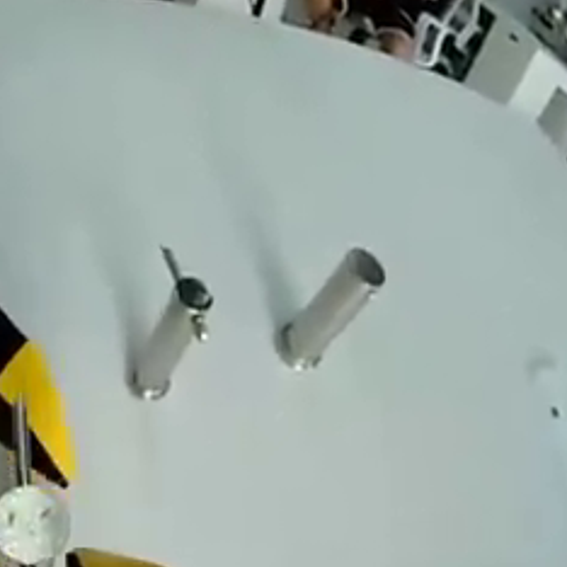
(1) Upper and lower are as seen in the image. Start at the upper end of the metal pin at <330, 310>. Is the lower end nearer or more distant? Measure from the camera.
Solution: more distant
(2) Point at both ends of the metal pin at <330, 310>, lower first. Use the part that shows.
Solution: <283, 361> and <375, 258>
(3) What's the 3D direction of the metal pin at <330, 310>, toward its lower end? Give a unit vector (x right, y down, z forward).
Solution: [-0.46, 0.59, 0.66]
